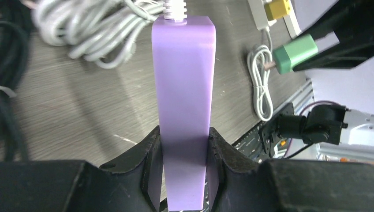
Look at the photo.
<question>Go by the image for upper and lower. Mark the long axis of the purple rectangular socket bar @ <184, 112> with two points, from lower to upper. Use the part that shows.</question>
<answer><185, 210> and <183, 16></answer>
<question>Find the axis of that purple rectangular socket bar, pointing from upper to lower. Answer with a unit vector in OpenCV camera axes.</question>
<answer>x=0.00, y=0.86, z=0.52</answer>
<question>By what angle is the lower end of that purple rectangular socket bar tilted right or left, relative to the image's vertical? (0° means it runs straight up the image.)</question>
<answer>1° right</answer>
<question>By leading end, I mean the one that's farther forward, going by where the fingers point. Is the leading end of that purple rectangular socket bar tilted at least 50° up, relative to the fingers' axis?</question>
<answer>Yes</answer>
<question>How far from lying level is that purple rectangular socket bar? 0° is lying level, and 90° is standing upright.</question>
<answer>24°</answer>
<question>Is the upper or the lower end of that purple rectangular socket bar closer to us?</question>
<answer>The upper end</answer>
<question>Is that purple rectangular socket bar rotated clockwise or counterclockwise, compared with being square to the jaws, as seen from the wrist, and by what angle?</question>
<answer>0°</answer>
